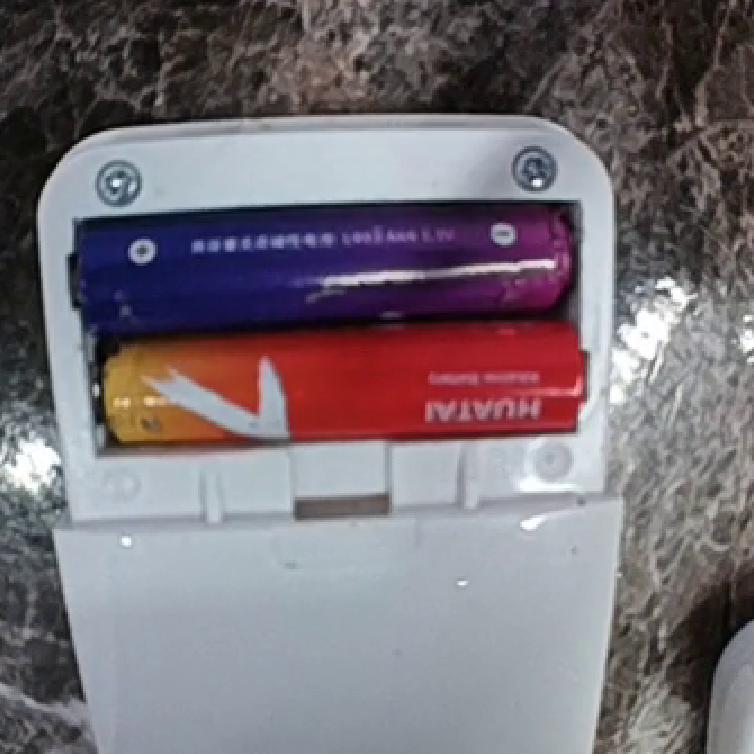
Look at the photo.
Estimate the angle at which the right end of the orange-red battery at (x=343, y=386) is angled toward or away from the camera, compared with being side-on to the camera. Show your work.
Ends: right (x=584, y=376); left (x=102, y=398)
Axis, left to right (right, down, forward): [1.00, -0.04, 0.08]
Result: 2 deg away from the camera
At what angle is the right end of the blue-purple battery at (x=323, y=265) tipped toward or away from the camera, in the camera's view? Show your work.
Ends: right (x=573, y=259); left (x=74, y=281)
Axis, left to right (right, down, forward): [0.99, -0.05, 0.12]
Result: 4 deg away from the camera
